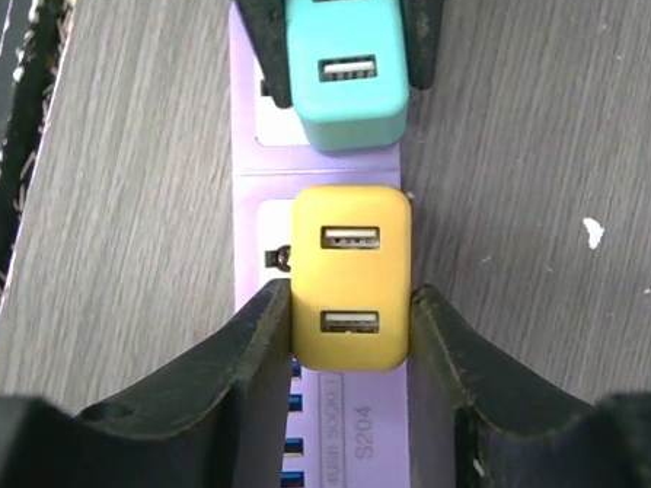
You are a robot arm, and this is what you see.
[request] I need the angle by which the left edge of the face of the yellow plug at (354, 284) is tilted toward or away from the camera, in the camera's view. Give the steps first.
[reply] Normal (right, down, forward): [-0.08, 0.04, -1.00]
Result: Away from the camera by 2°
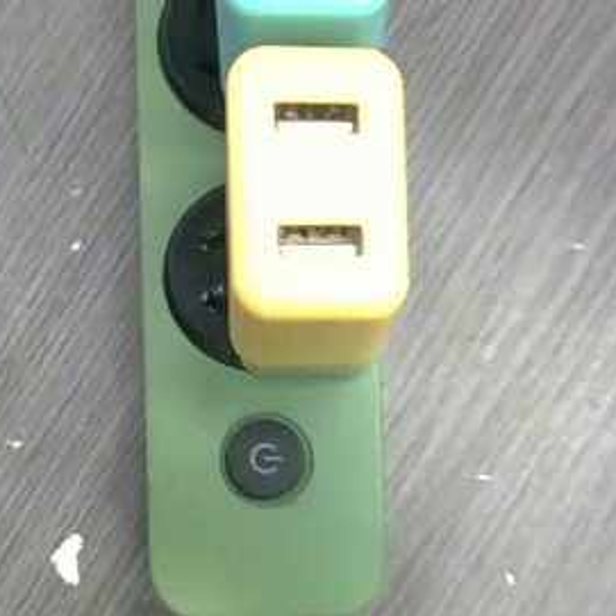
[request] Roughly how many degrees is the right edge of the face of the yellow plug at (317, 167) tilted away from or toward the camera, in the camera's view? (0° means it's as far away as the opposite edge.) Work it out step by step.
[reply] Normal (right, down, forward): [0.06, -0.25, -0.97]
Result: Away from the camera by 4°
